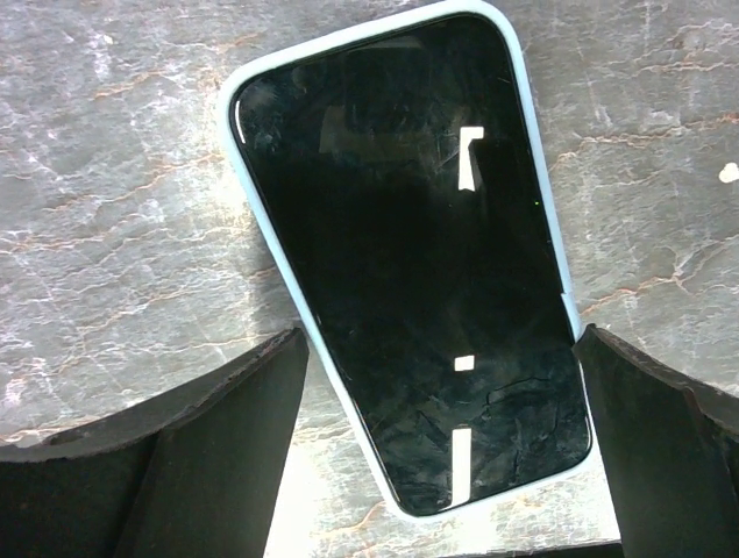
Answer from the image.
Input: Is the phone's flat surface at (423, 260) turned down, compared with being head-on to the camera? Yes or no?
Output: Yes
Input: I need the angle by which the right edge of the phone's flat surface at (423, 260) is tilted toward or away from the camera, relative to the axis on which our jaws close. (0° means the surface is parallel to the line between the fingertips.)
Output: 7° away from the camera
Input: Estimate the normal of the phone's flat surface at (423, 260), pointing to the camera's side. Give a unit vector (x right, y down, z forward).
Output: x=-0.02, y=0.34, z=-0.94
